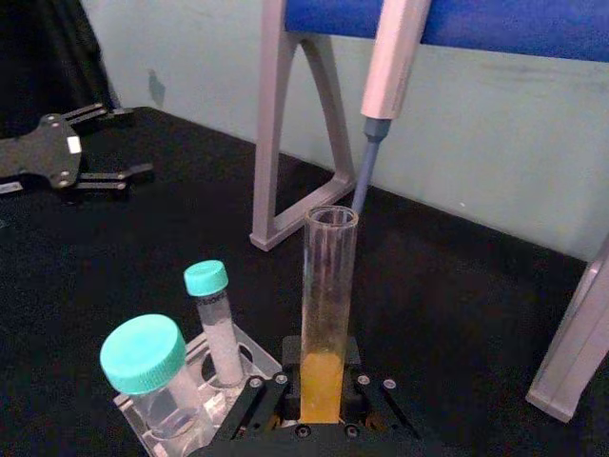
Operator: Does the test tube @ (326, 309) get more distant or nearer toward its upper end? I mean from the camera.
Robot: nearer
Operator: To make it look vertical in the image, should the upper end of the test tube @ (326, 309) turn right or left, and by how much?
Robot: turn it 4 deg left
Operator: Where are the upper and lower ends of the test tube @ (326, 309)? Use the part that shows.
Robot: (333, 205) and (318, 423)
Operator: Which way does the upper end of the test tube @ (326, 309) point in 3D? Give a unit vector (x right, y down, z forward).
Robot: [0.03, -0.91, -0.41]
